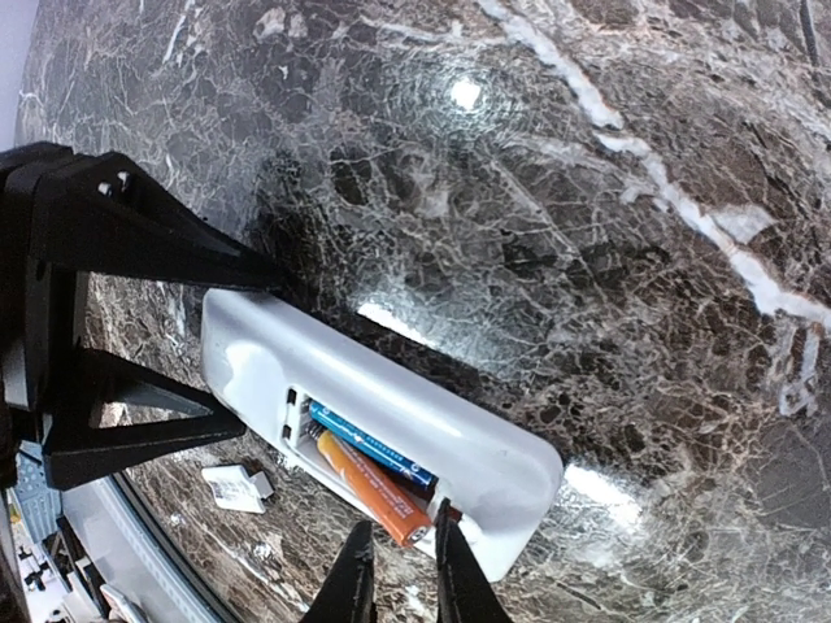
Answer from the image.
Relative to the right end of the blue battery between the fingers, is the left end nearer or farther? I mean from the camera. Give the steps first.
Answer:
Ends: left (308, 405); right (432, 484)
Axis, right to left (right, down, forward): x=-0.83, y=-0.39, z=0.40
Result: farther
